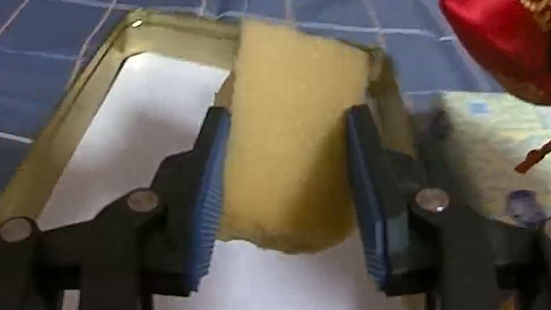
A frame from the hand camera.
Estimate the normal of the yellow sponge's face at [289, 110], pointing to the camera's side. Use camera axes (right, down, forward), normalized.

[0.19, -0.33, -0.92]

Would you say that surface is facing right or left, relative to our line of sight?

Right.

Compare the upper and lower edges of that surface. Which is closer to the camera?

The lower edge.

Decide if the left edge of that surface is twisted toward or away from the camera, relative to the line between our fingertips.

Toward the camera.

